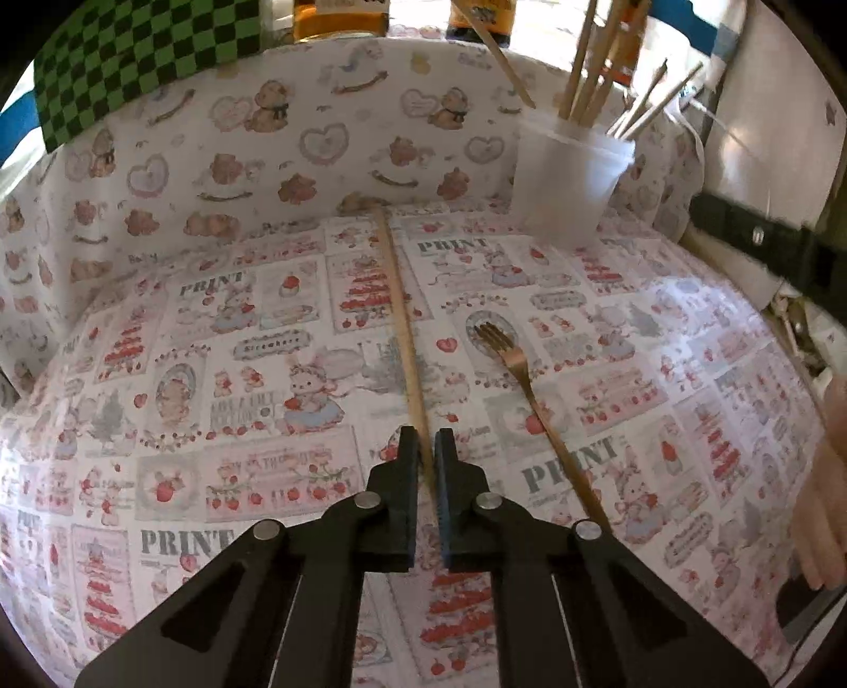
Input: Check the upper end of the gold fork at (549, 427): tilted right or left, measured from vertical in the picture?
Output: Left
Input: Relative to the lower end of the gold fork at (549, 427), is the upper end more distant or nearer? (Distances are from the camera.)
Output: More distant
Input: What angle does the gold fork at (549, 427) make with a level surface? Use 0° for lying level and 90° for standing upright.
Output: 2°
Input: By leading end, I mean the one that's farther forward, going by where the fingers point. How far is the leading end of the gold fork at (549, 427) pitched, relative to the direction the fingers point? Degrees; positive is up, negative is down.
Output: 41
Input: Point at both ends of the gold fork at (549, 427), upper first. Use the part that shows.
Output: (487, 319) and (604, 538)
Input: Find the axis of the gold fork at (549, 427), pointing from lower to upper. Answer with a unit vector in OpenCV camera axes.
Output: (-0.35, -0.77, 0.54)
